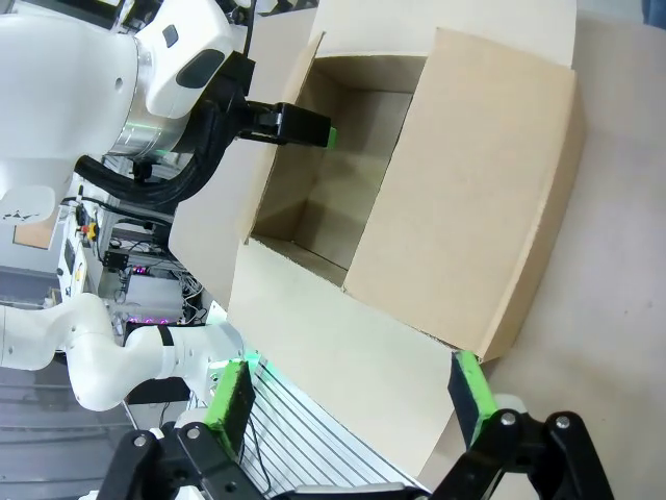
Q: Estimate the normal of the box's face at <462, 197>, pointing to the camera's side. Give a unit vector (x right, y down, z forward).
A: x=-0.39, y=-0.02, z=-0.92
